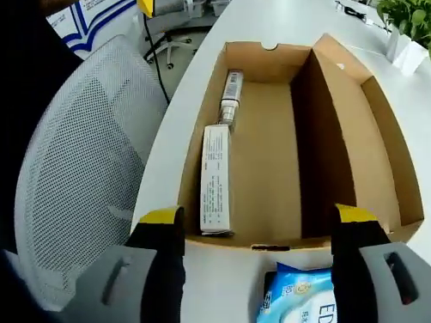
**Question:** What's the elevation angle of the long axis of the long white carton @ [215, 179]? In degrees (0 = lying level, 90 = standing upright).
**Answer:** 0 degrees

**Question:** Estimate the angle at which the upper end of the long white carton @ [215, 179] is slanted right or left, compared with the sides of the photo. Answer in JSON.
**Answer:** {"direction": "right", "degrees": 1}

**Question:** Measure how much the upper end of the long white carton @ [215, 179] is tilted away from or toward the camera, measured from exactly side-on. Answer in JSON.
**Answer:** {"direction": "away", "degrees": 22}

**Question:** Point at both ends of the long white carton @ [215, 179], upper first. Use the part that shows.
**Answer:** [217, 124] and [215, 234]

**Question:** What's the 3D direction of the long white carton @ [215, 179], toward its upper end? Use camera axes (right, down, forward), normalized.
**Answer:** [0.04, -0.90, 0.43]

